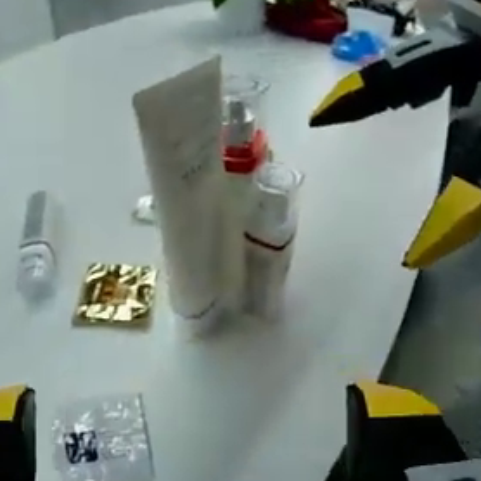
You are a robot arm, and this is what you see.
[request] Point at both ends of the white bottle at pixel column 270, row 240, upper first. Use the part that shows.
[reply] column 280, row 164 and column 258, row 316
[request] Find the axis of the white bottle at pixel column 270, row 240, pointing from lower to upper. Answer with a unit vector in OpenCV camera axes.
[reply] x=0.05, y=-0.73, z=-0.68
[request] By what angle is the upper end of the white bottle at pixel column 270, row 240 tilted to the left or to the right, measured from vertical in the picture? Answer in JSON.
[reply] {"direction": "right", "degrees": 8}
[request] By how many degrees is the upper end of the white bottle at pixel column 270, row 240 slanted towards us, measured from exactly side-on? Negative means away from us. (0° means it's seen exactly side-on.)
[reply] 45
